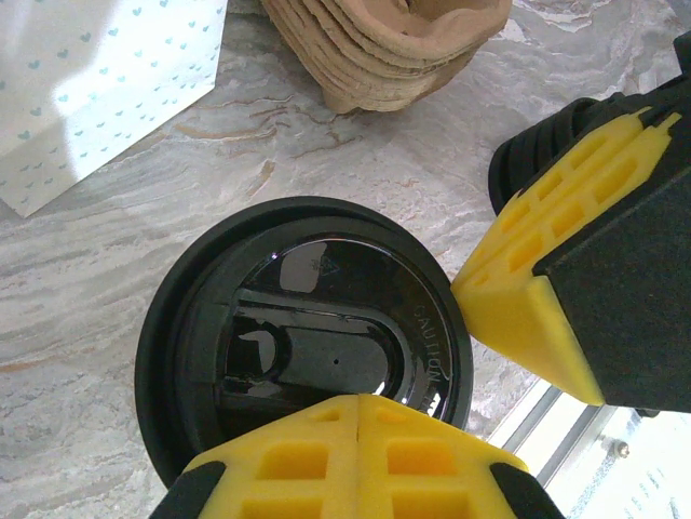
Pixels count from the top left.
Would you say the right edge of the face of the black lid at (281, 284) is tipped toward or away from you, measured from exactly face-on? away from me
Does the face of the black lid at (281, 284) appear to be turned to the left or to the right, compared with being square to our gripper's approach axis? to the right
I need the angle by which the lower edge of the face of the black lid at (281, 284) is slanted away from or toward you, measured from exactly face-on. 10° toward me
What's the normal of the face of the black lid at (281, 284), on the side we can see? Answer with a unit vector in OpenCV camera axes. (0.36, -0.23, -0.90)
